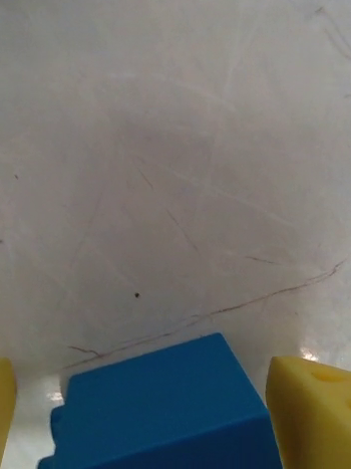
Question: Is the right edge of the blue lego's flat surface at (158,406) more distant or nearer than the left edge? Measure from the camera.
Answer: Nearer

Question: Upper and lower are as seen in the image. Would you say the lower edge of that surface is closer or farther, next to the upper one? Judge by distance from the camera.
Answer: Closer

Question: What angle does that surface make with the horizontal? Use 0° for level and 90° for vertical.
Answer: 88°

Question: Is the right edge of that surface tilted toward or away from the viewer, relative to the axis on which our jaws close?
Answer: Toward

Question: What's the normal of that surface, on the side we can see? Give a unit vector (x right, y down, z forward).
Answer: [-0.22, -0.95, -0.24]

